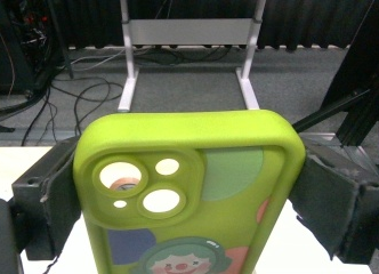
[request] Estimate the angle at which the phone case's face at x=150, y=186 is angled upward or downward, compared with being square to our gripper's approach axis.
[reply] Downward by 13°.
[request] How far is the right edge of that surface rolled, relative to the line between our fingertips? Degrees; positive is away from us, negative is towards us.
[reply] 5
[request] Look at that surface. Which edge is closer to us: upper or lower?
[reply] The upper edge.
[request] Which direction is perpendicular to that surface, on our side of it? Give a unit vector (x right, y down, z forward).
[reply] x=0.19, y=0.50, z=-0.84
